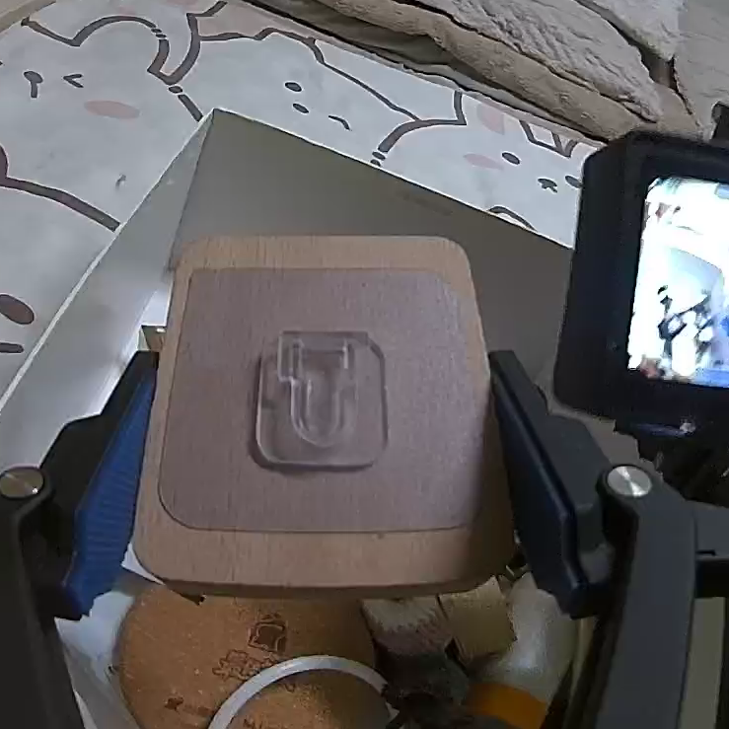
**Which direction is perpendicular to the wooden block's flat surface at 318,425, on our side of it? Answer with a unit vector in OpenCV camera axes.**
x=0.07, y=-0.44, z=-0.90

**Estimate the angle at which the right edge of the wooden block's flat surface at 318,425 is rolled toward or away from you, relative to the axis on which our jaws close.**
0°.

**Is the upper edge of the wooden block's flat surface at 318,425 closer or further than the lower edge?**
Further.

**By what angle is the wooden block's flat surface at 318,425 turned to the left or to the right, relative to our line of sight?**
0°.

